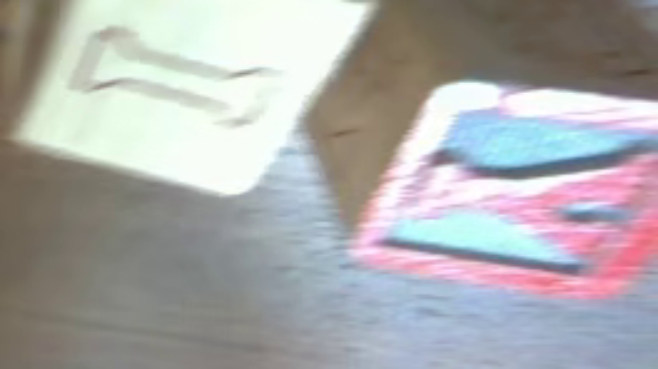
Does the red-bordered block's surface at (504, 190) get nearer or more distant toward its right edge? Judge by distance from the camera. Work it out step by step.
Normal (right, down, forward): (0.20, 0.69, -0.69)
Result: More distant.
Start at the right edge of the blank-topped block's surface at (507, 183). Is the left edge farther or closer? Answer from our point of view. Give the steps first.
Normal (right, down, forward): (0.20, 0.69, -0.69)
Result: Closer.
